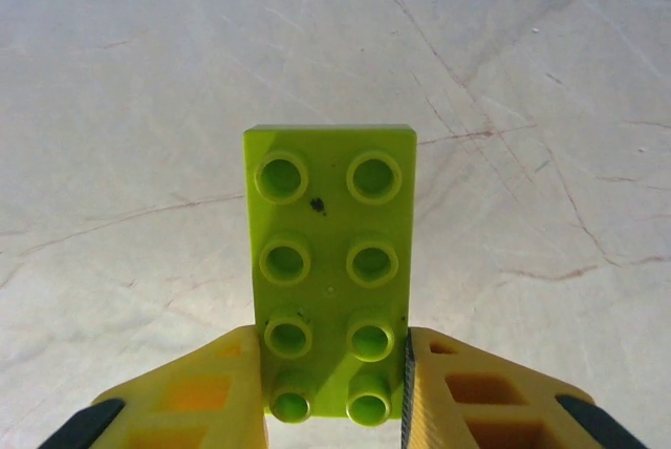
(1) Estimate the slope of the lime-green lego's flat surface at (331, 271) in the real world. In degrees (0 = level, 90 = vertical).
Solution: 2°.
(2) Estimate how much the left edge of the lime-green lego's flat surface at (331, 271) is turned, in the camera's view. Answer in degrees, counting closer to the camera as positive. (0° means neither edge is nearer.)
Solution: -3
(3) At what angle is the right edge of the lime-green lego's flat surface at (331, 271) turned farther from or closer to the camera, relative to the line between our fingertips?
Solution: Closer by 2°.
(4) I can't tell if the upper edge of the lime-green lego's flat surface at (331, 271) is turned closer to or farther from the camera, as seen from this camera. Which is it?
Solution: Closer.
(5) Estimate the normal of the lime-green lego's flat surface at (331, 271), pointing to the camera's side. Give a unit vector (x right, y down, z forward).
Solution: (-0.04, 0.28, -0.96)
